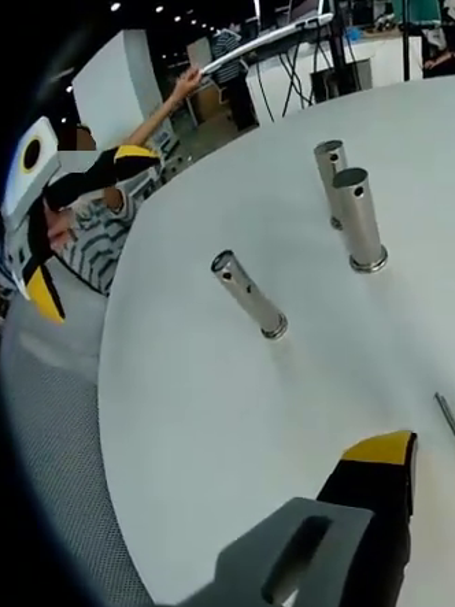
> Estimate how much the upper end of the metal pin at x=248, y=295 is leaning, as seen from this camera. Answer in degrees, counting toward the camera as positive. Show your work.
Ends: upper x=216, y=257; lower x=283, y=332
Axis, lower to upper (right, down, forward): [-0.57, -0.51, -0.65]
Result: 44
